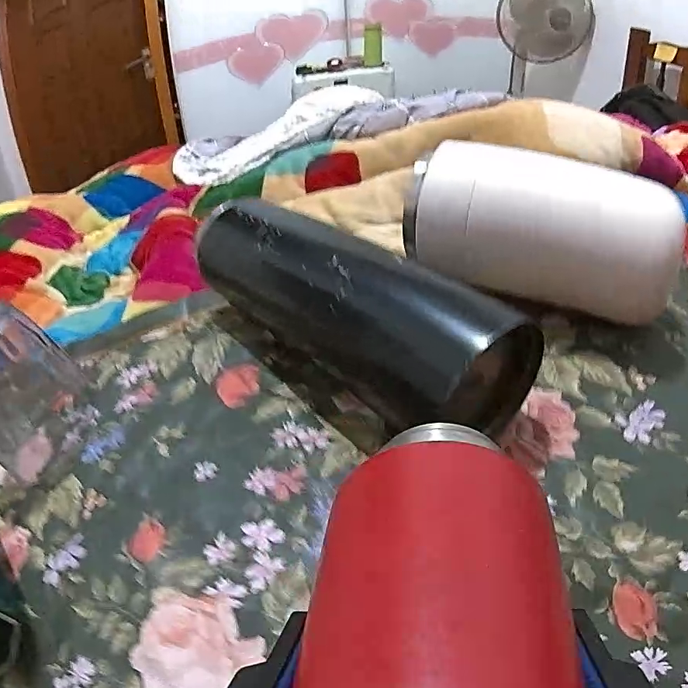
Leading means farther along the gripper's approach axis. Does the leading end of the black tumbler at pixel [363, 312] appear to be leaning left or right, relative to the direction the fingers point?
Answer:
left
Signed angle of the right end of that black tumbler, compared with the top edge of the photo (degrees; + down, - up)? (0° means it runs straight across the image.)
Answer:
28
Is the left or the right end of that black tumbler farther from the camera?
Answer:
left
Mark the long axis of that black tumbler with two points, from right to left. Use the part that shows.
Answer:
[521, 405] and [200, 231]
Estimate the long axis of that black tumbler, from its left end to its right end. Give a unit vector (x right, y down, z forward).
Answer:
(0.64, 0.41, -0.65)
